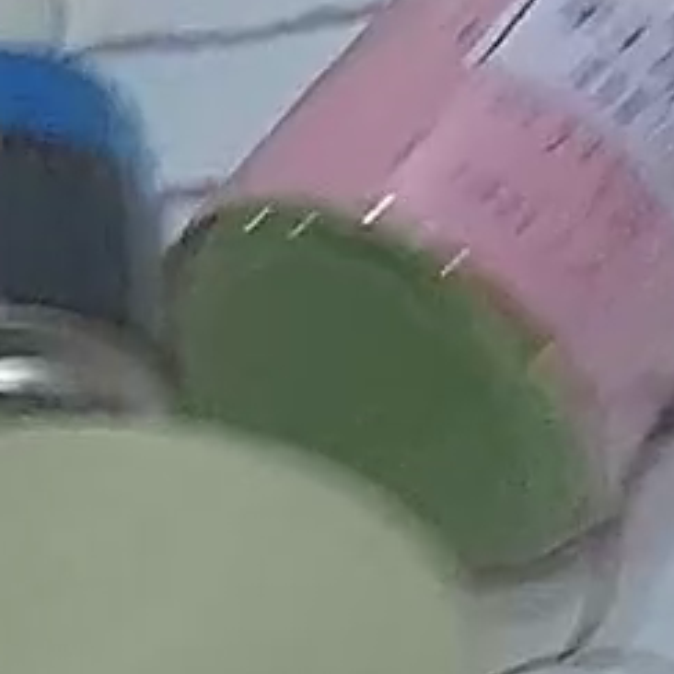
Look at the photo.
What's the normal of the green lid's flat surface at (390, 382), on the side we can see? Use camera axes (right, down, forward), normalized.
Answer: x=-0.49, y=0.60, z=-0.63
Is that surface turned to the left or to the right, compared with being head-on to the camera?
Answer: Left
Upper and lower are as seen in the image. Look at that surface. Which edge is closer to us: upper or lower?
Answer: Upper
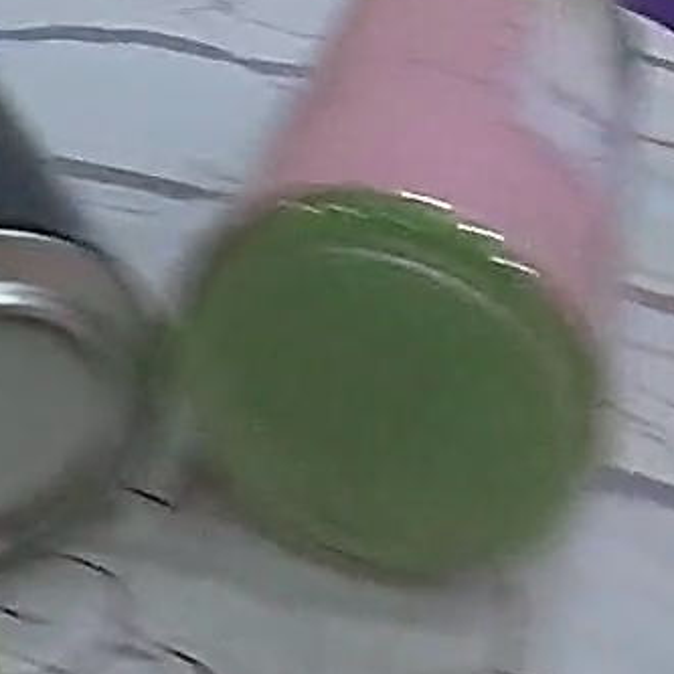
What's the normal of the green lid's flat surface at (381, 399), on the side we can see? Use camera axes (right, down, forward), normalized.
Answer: x=-0.28, y=0.52, z=-0.81
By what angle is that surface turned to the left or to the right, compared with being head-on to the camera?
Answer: 18 degrees left
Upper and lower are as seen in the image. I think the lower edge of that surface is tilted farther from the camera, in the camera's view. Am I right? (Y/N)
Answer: Y
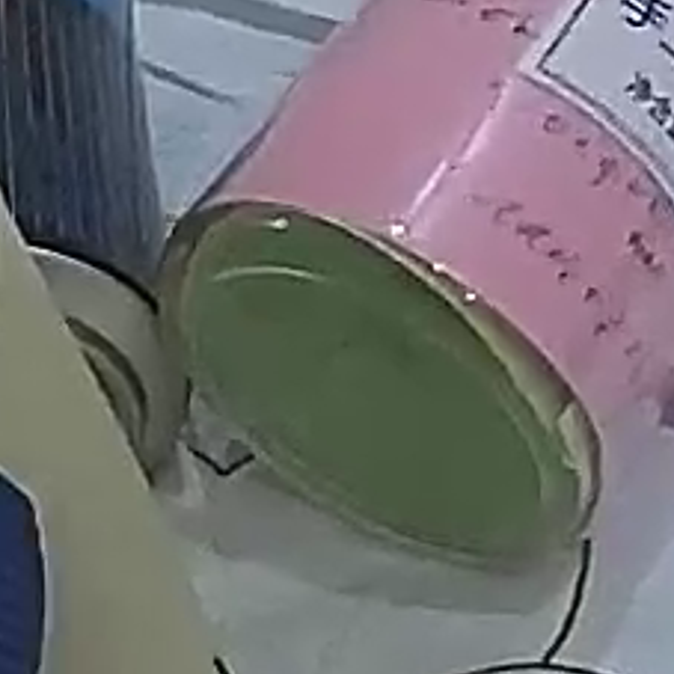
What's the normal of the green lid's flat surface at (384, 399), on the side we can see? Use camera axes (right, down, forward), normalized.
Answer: x=-0.53, y=0.67, z=-0.52
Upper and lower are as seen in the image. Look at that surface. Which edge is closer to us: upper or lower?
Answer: Upper
